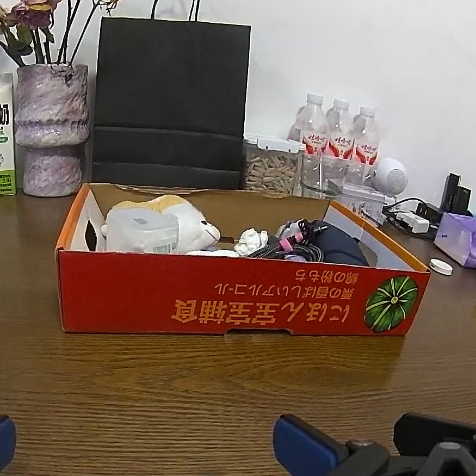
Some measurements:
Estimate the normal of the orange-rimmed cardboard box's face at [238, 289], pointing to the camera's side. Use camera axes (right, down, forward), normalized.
(0.23, 0.39, -0.89)
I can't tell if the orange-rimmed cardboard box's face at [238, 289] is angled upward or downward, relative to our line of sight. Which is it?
down
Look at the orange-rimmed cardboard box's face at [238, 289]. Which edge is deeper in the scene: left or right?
right
